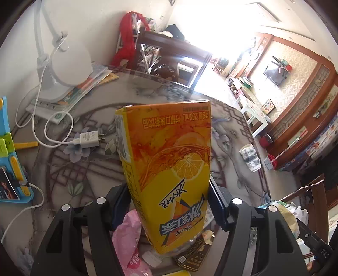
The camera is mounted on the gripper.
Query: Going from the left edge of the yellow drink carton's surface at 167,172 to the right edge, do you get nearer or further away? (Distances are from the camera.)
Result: Further away
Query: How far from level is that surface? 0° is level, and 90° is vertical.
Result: 48 degrees
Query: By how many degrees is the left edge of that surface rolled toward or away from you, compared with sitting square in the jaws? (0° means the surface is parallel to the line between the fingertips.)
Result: Toward by 28 degrees
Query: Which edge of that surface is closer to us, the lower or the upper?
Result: Upper
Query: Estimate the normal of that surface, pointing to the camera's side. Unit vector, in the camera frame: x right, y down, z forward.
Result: x=0.48, y=0.18, z=-0.86
